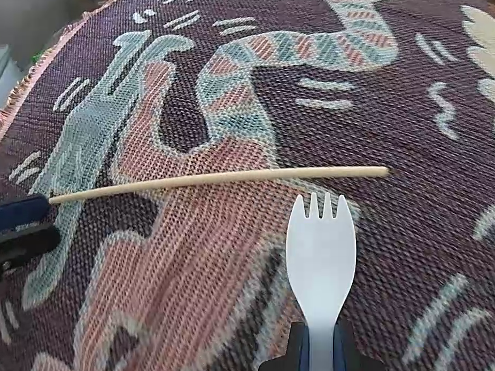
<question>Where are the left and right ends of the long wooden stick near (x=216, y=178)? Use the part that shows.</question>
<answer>(x=48, y=201) and (x=388, y=170)</answer>
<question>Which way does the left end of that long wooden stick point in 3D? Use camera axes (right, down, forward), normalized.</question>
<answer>[-0.96, 0.05, 0.27]</answer>
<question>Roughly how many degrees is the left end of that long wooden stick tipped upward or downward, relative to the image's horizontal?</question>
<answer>5 degrees down</answer>
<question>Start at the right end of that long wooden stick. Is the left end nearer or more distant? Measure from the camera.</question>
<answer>More distant</answer>
